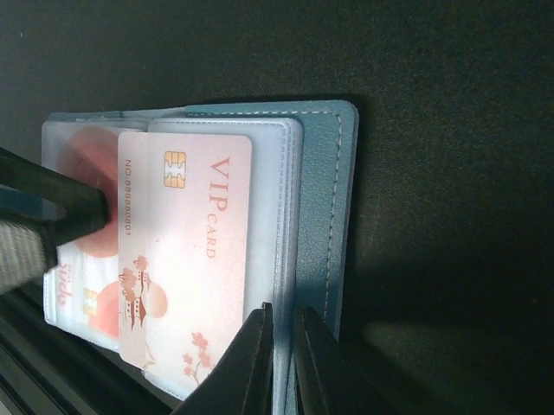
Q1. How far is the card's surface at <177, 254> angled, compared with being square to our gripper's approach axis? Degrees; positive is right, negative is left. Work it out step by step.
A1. Normal (right, down, forward): (-0.48, 0.08, -0.87)
Fingers: (0.01, -0.43, 0.90)
Result: -30

